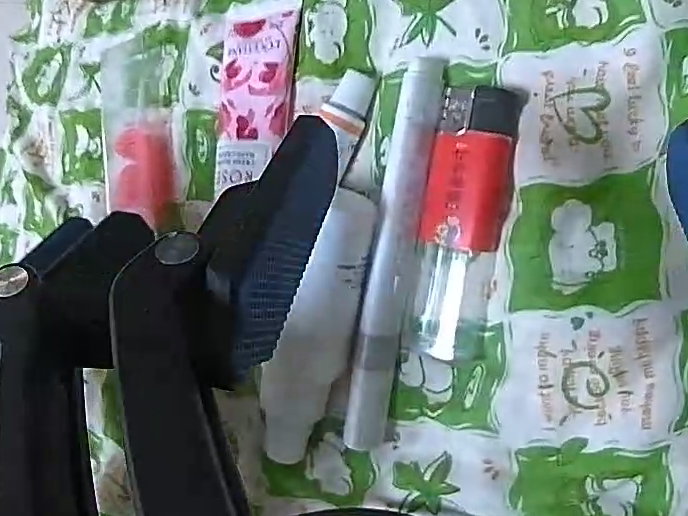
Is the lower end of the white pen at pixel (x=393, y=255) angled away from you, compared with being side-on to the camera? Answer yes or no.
Yes
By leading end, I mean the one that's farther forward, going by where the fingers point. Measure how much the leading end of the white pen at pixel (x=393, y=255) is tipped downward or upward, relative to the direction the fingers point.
55° upward
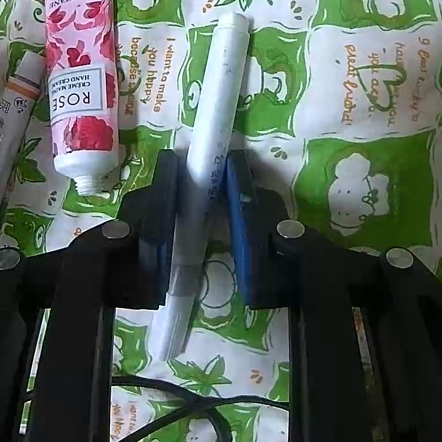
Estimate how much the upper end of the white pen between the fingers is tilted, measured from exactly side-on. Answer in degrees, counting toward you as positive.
8
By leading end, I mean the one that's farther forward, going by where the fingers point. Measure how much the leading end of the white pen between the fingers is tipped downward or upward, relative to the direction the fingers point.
64° upward
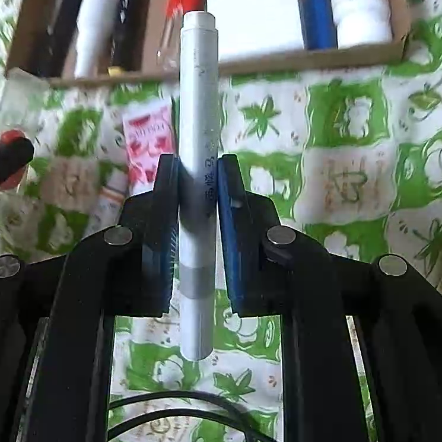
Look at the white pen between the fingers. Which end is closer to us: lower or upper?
The upper end
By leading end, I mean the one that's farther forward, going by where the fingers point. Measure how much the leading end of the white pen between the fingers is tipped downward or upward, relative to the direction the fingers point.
68° upward
